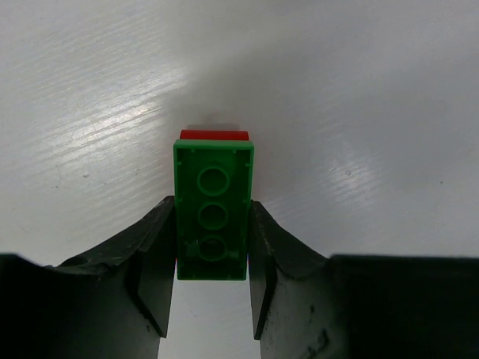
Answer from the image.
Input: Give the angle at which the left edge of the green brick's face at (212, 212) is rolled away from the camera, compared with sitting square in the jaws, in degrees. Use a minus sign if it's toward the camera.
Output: -2
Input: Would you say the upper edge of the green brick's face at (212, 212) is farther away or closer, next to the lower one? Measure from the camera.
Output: closer
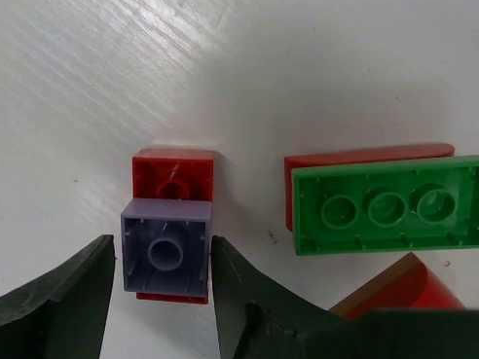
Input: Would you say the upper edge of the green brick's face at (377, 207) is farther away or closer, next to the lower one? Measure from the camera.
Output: closer
